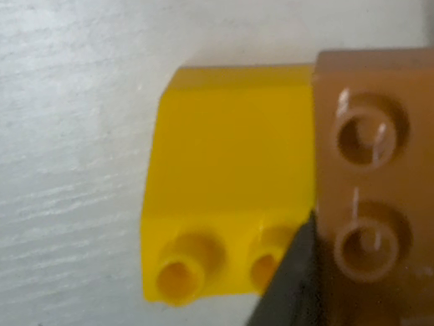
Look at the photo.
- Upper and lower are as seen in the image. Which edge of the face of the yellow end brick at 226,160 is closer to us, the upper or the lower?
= The lower edge
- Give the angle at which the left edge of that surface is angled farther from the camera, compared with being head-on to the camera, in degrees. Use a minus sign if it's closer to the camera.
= 7
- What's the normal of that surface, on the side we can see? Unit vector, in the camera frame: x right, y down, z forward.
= x=-0.13, y=-0.44, z=-0.89
